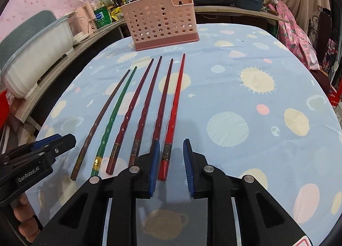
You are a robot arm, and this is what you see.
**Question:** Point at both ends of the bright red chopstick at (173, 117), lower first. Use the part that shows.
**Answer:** (161, 180) and (184, 53)

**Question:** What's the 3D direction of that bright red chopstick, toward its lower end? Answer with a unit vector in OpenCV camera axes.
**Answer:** (-0.15, 0.83, -0.54)

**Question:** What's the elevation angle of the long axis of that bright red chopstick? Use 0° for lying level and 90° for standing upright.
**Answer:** 0°

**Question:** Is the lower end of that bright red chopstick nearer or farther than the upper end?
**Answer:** nearer

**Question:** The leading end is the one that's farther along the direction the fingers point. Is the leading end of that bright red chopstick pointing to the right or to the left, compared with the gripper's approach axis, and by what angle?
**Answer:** right by 11°

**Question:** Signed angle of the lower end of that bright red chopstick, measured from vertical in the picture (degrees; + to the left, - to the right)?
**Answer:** 10

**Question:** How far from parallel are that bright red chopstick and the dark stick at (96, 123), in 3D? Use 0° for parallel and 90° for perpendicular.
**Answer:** 3°

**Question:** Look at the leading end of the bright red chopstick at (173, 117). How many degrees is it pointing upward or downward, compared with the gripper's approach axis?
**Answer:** up by 37°

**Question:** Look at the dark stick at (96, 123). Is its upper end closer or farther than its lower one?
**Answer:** farther

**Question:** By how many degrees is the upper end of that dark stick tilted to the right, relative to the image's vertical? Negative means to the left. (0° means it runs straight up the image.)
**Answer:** 27

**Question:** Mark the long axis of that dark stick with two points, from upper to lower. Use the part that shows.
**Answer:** (129, 69) and (72, 180)

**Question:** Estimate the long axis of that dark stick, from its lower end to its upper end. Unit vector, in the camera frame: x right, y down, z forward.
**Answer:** (0.19, -0.83, 0.53)

